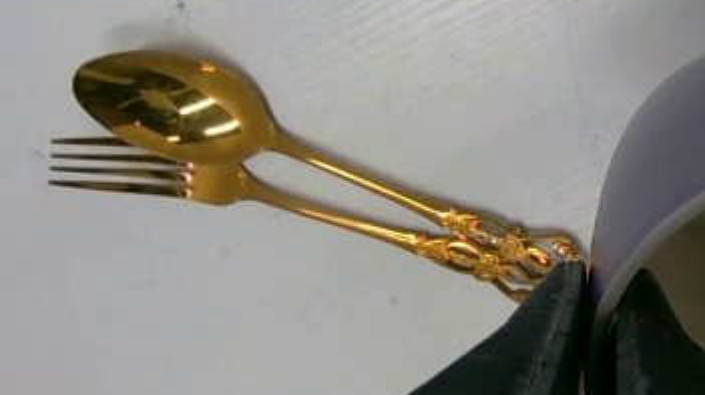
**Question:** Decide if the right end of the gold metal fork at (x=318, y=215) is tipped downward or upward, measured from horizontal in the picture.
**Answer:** down

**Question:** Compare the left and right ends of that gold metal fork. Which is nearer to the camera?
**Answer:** right

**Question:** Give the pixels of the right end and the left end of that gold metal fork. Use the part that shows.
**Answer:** (x=537, y=274) and (x=52, y=142)

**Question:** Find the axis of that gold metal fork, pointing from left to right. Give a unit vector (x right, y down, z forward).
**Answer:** x=0.93, y=0.27, z=-0.25

